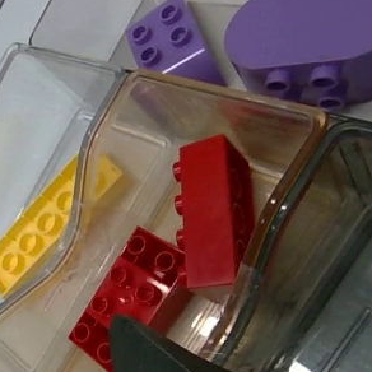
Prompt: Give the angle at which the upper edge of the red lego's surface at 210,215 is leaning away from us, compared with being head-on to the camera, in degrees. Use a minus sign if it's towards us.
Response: 21

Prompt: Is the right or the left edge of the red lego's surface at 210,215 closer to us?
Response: Right

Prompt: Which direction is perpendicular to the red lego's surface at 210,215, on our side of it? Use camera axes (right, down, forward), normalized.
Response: x=-0.41, y=-0.37, z=-0.83

